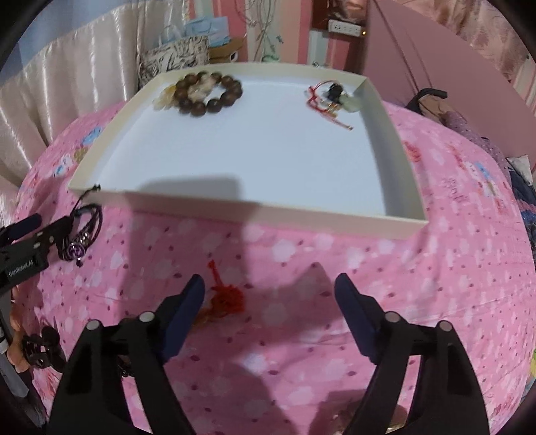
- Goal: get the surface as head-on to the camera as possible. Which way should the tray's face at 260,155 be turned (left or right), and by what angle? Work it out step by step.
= Normal (right, down, forward): [-0.01, -0.46, -0.89]
Result: turn it right by 3°
